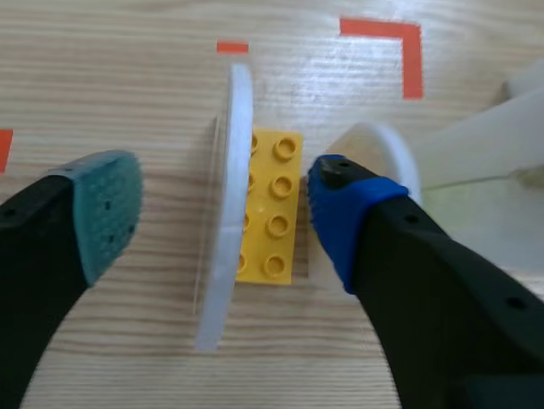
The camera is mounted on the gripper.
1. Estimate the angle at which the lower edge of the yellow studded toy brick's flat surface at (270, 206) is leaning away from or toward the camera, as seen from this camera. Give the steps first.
Normal (right, down, forward): [0.15, -0.07, -0.99]
Result: Toward by 4°.
